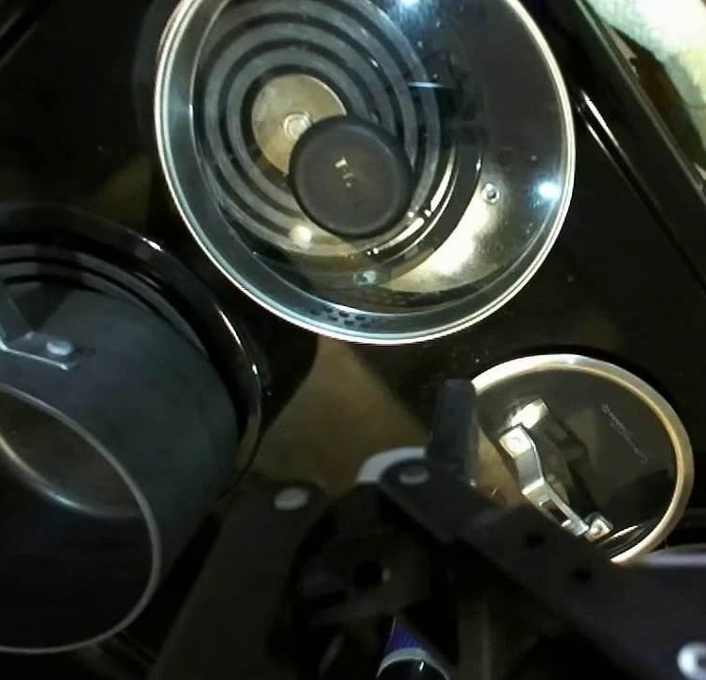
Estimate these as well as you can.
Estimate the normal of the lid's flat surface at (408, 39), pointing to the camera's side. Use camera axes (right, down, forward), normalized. x=-0.17, y=0.49, z=-0.86
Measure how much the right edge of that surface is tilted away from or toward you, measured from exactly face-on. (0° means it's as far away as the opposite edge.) 6° toward
